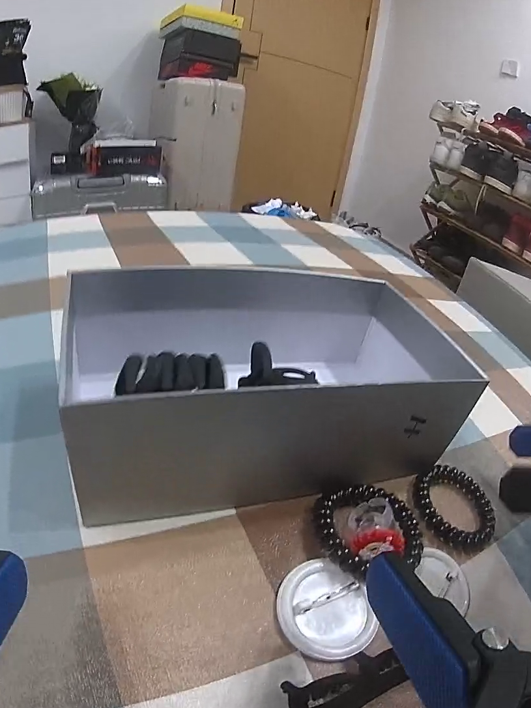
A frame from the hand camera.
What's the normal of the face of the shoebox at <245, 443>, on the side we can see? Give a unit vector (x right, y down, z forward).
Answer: [0.37, 0.57, -0.74]
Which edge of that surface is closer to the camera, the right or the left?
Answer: Left
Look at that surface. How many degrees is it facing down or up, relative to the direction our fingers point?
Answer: 33° down
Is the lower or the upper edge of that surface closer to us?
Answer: Upper
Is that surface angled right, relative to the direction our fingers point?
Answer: Yes
